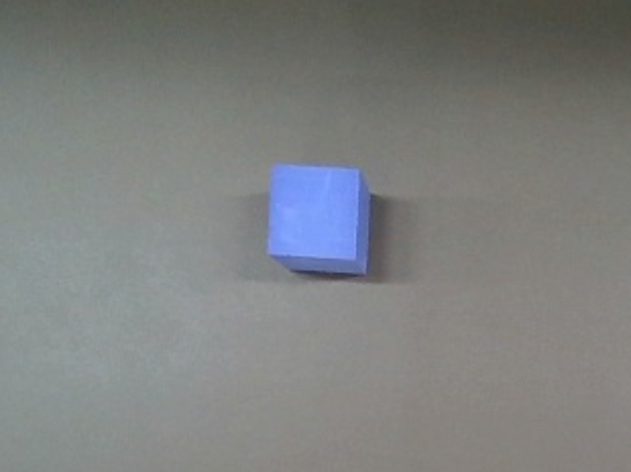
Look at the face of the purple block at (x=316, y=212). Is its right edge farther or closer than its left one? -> Closer.
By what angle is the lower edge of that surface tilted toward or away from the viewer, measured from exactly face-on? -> 6 deg toward the viewer.
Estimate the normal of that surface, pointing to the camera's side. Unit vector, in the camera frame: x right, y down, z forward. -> (-0.14, -0.08, -0.99)
